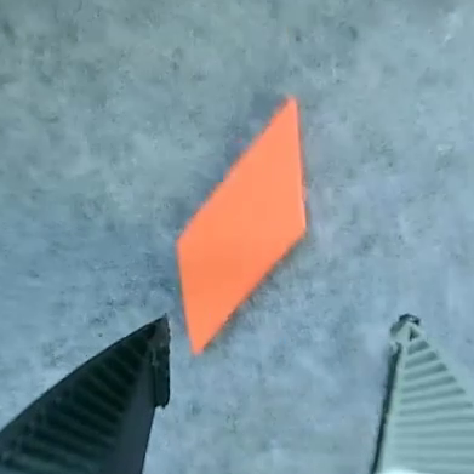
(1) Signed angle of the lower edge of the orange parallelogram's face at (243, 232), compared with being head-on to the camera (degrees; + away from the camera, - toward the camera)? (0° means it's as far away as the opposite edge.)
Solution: 11
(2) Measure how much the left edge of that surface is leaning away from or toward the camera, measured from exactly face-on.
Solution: away by 4 degrees
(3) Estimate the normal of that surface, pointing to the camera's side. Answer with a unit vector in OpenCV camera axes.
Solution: (-0.08, 0.21, -0.98)
